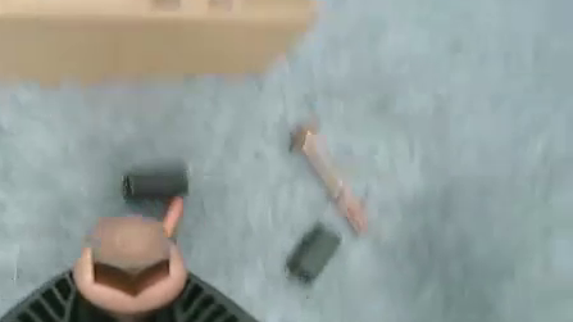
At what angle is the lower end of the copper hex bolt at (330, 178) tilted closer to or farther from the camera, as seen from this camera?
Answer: farther from the camera by 8 deg
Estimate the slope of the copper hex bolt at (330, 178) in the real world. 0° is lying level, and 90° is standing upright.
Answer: 6 deg
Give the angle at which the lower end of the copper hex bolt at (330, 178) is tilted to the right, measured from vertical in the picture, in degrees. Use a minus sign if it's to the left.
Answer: 35
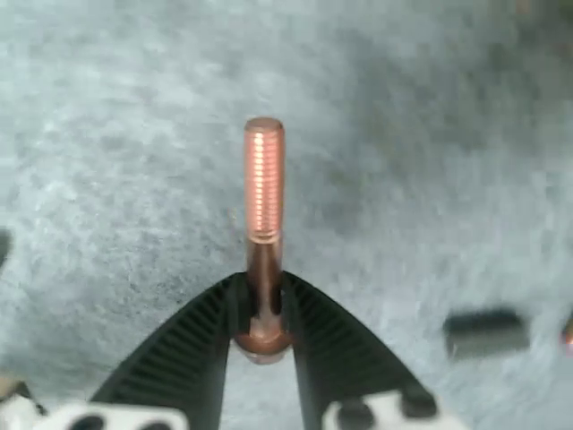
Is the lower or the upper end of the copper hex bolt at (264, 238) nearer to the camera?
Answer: the upper end
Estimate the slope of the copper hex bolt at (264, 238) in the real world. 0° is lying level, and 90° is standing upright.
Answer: 2 deg
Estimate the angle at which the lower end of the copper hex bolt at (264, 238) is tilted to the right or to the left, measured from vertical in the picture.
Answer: 0 deg
